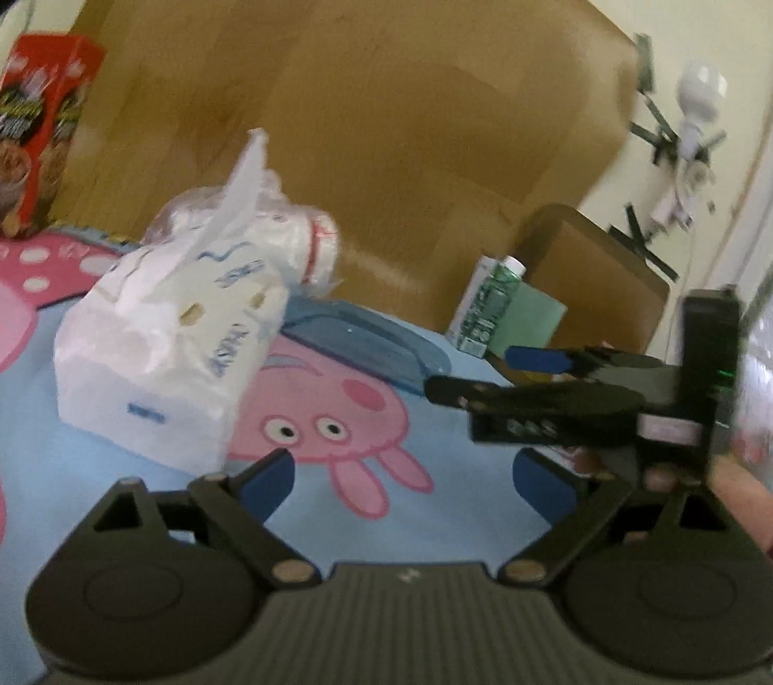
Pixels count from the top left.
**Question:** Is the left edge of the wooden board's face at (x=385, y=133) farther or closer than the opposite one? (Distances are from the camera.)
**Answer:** closer

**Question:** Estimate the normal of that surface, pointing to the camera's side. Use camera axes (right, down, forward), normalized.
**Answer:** x=0.16, y=0.49, z=-0.86

